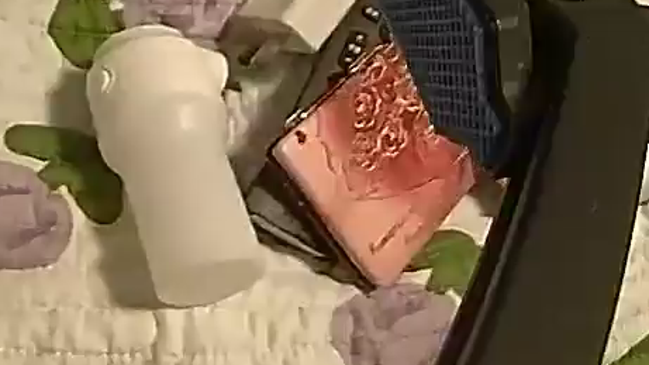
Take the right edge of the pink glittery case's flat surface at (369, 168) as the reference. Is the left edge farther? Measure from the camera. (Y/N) N
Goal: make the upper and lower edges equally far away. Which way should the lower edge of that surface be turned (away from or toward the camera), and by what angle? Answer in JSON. {"turn": "away", "degrees": 16}
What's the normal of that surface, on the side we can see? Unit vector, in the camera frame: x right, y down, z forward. [0.44, -0.23, -0.87]
